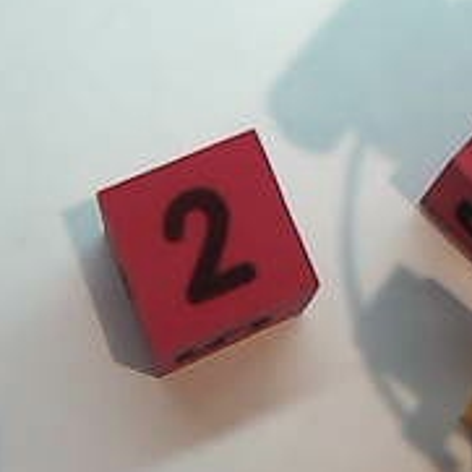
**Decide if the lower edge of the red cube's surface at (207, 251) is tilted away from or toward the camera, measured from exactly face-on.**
toward

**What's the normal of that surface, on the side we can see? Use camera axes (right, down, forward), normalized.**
[0.06, -0.20, -0.98]

